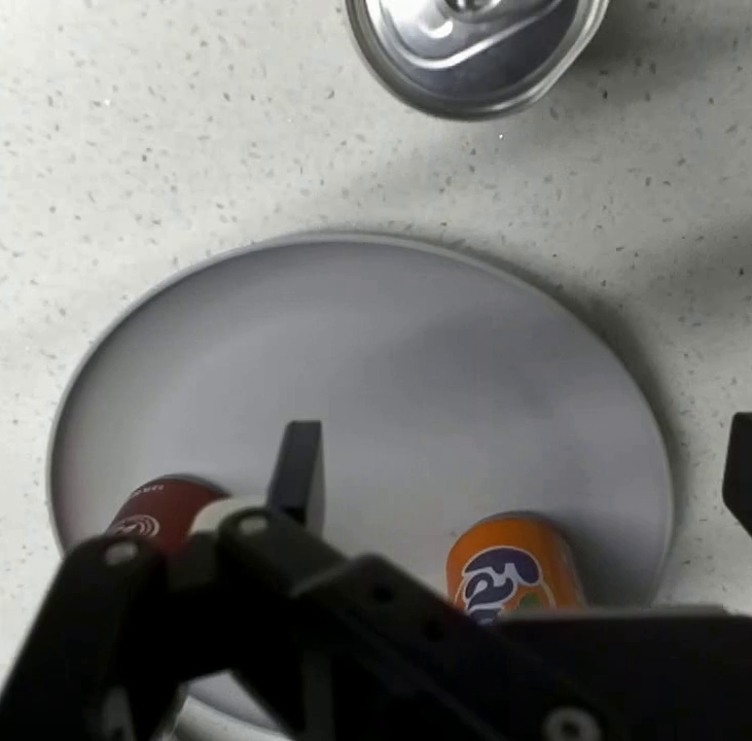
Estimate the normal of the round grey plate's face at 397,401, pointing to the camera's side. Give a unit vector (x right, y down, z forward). [-0.07, 0.45, -0.89]
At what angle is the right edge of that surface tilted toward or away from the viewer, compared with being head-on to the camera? toward by 3 degrees
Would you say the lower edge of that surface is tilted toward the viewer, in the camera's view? no
